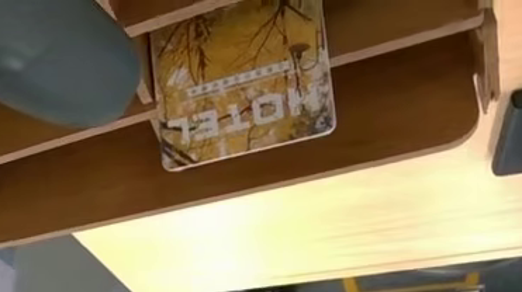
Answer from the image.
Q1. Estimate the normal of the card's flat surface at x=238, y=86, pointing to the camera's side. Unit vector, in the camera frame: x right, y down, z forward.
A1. [-0.26, -0.32, -0.91]

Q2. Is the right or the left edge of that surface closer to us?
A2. Right

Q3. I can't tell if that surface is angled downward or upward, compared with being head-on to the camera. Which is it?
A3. Up

